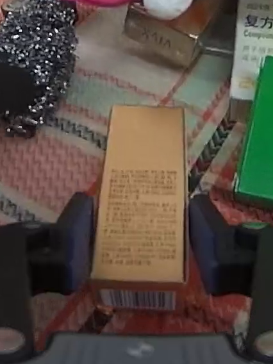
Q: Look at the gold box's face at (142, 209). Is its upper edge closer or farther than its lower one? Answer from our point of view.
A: farther
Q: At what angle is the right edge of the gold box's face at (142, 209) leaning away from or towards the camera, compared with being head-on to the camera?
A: 3° towards the camera
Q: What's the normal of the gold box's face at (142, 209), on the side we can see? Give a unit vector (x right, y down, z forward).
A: [-0.05, -0.58, -0.81]
